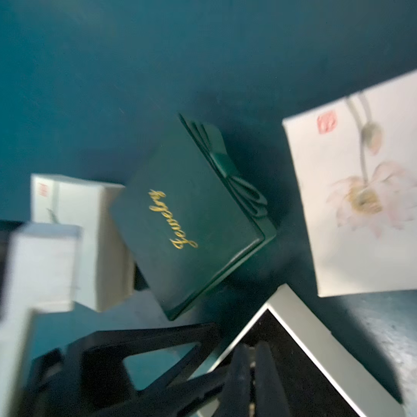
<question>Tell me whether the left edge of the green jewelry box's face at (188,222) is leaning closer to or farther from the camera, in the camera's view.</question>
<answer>Farther.</answer>
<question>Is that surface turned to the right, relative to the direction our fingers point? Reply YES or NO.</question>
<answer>NO</answer>
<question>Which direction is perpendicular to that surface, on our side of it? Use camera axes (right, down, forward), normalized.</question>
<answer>(-0.55, 0.02, -0.84)</answer>
